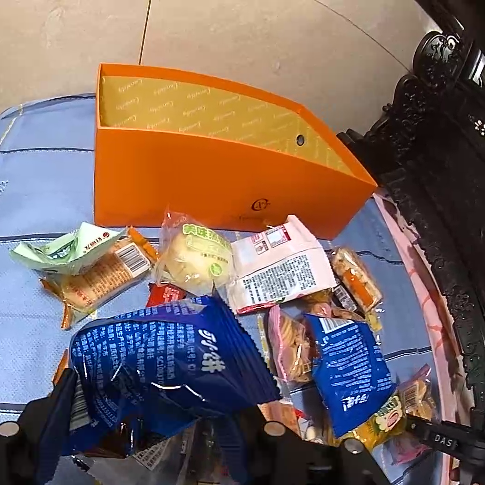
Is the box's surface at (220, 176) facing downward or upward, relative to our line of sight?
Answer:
Down.
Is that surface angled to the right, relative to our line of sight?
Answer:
Yep.
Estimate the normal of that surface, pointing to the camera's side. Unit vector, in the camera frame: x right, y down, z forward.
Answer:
(0.29, 0.79, -0.54)
